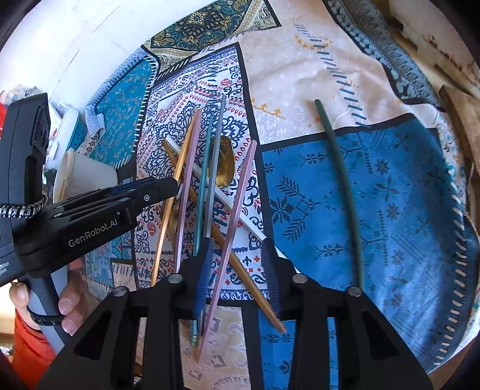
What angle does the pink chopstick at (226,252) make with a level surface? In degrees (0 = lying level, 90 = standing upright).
2 deg
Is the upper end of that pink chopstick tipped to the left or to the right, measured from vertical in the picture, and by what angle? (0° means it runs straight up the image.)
to the right by 14 deg
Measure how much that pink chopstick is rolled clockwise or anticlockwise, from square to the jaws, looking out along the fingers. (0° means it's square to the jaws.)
clockwise by 14 deg
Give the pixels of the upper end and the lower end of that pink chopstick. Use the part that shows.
(253,140) and (198,361)
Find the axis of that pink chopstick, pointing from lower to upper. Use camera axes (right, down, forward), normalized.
x=0.23, y=-0.97, z=0.07
